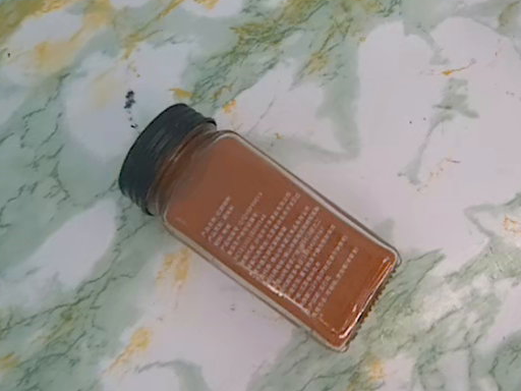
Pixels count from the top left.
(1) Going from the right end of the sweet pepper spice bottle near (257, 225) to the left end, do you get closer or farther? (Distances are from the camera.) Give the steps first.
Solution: Ends: left (141, 131); right (367, 314)
Axis, right to left (right, down, forward): (-0.77, -0.59, 0.22)
Result: farther
